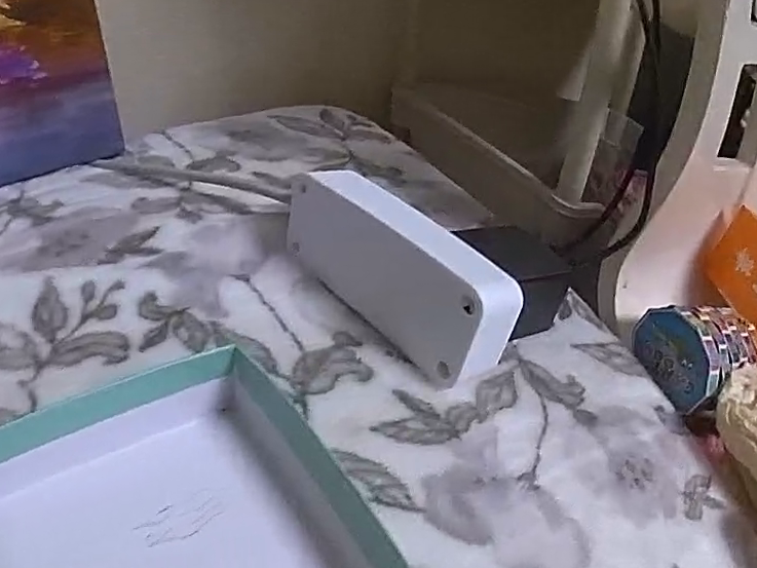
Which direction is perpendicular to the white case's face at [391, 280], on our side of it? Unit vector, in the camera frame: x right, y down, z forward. x=-0.71, y=0.17, z=-0.68
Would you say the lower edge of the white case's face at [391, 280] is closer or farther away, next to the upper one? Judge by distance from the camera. Farther away.
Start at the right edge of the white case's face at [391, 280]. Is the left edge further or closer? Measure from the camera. Further.
